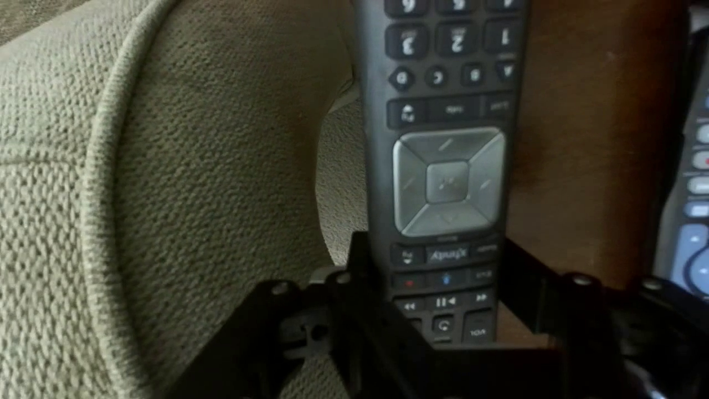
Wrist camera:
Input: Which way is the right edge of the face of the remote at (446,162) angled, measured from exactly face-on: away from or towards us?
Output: away
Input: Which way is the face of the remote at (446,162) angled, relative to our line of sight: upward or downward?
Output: down
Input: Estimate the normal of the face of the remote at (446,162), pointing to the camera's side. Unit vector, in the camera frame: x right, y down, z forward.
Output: (0.10, 0.36, -0.93)
